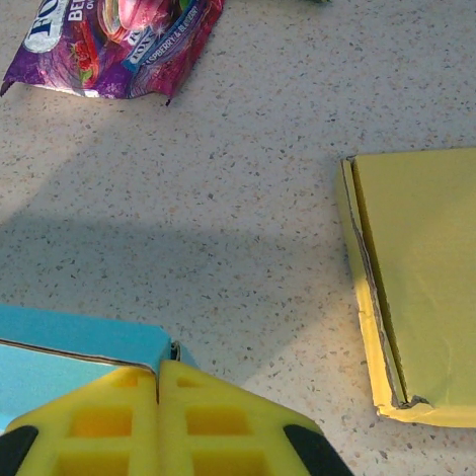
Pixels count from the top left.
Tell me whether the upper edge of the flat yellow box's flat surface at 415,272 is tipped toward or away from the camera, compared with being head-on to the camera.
Away.
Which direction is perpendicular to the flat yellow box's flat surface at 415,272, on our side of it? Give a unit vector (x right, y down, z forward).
(0.05, -0.38, -0.92)
